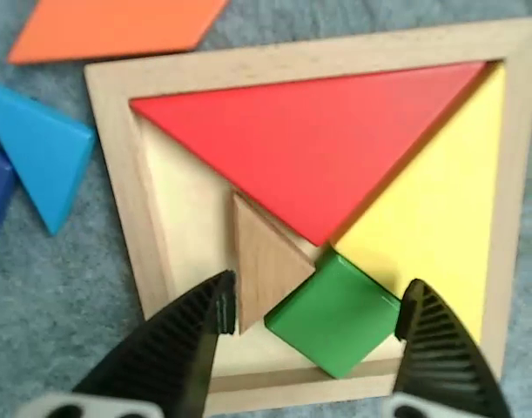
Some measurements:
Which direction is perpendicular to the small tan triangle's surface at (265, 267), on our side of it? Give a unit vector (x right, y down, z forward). x=0.01, y=0.32, z=-0.95
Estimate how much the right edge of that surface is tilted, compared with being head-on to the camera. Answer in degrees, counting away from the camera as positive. 1
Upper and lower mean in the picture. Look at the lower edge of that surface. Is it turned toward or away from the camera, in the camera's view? Away
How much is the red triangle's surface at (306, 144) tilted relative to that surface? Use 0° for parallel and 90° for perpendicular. 2 degrees
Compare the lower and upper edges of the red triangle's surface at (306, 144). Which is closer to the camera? Upper
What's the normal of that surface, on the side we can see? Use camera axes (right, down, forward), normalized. x=0.05, y=0.32, z=-0.95
